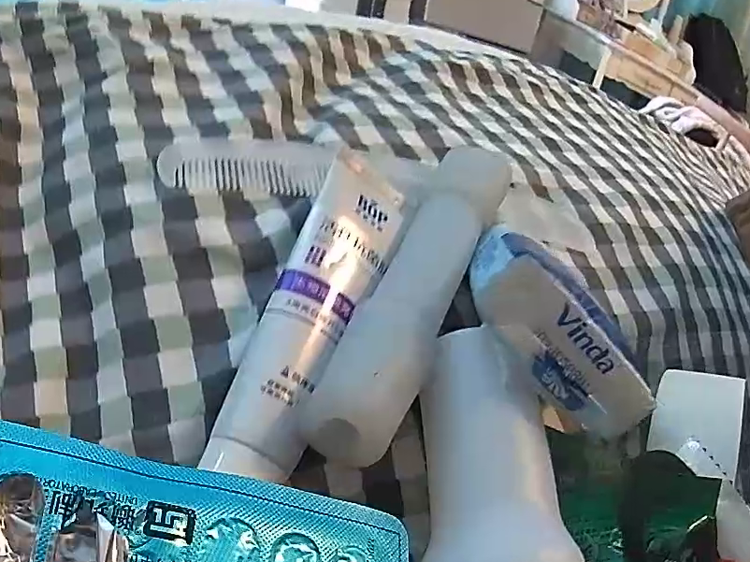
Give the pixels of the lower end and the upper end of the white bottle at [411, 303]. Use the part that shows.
[331, 461] and [480, 144]
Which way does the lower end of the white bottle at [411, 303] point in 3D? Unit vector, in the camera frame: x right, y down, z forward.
[-0.36, 0.64, -0.68]
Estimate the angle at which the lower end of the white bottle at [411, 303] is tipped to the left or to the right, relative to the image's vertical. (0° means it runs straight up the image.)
25° left
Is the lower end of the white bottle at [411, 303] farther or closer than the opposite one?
Closer
